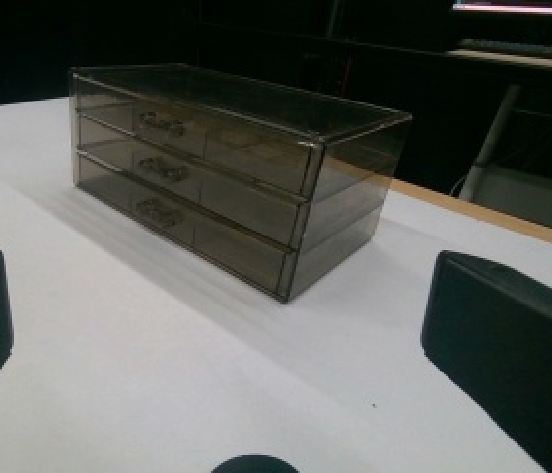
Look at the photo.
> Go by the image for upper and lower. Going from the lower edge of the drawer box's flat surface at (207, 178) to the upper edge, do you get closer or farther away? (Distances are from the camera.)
closer
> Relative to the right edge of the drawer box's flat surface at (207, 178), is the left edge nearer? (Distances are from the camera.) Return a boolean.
false
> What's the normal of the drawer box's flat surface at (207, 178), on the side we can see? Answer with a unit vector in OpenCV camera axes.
[-0.53, 0.27, -0.80]
